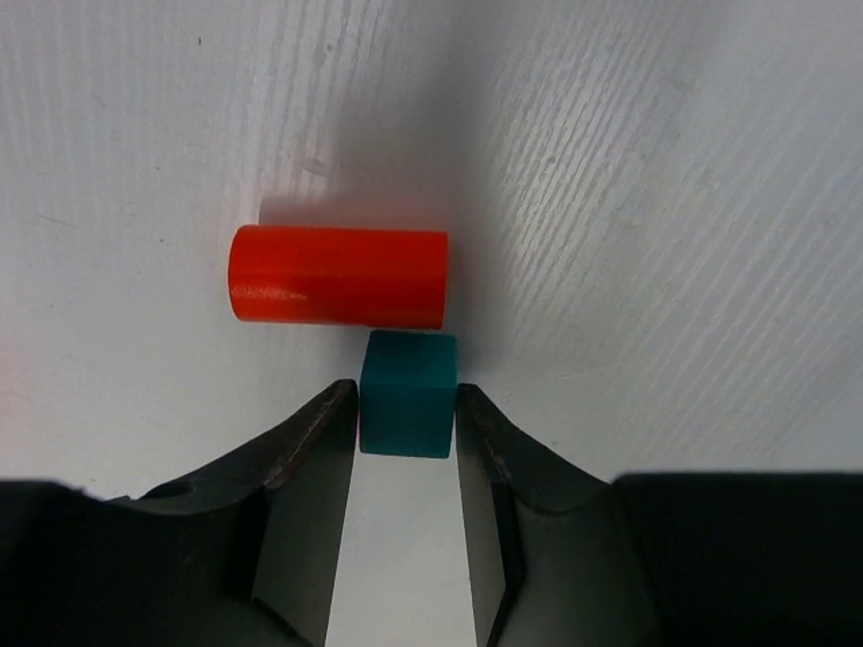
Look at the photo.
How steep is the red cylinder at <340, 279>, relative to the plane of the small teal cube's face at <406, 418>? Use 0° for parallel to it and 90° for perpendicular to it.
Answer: 0 deg
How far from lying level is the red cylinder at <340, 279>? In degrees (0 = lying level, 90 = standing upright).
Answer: 1 deg
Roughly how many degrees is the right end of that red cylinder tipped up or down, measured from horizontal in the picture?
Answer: down by 3 deg
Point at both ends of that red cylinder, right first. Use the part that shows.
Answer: <446, 284> and <228, 274>
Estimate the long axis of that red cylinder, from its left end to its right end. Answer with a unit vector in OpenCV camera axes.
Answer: x=1.00, y=0.05, z=0.05
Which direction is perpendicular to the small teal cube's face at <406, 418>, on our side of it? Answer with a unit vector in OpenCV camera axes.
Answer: x=0.01, y=0.53, z=-0.85
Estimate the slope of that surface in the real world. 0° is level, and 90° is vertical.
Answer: 2 deg
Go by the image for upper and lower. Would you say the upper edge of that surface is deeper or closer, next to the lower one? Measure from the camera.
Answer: closer
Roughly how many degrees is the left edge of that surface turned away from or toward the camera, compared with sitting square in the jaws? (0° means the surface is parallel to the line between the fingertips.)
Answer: toward the camera by 1 deg
